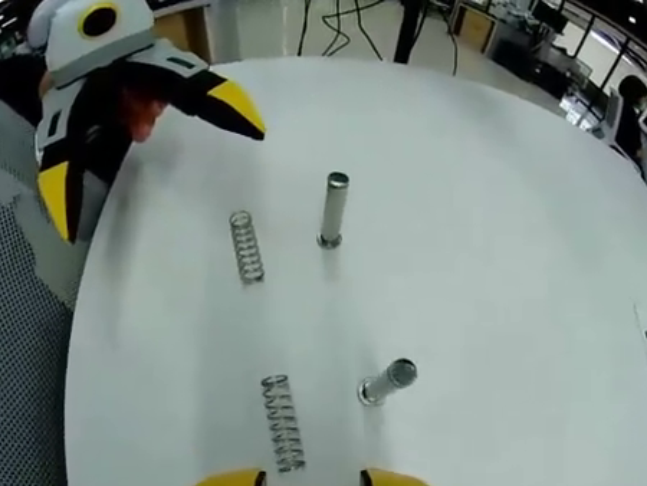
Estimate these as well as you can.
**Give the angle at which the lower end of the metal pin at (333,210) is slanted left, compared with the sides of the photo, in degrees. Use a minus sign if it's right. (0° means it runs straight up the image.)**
8

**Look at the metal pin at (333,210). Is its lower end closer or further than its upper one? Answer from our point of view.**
further

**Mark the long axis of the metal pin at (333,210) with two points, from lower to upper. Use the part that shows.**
(328,248) and (339,172)

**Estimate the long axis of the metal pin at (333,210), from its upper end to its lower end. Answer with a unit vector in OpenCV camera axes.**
[-0.07, 0.57, 0.82]

